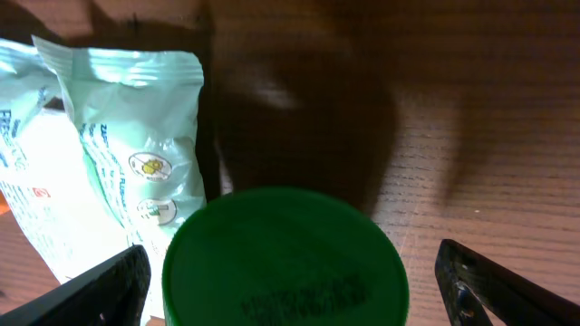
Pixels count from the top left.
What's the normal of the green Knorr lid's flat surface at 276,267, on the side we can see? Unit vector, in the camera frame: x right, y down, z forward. [0.10, -0.73, -0.68]
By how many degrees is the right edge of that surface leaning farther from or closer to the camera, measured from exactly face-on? 4° farther
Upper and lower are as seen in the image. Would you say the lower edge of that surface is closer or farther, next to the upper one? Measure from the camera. Closer
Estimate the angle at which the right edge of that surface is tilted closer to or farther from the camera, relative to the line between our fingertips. 5° farther
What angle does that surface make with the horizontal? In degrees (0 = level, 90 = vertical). 77°
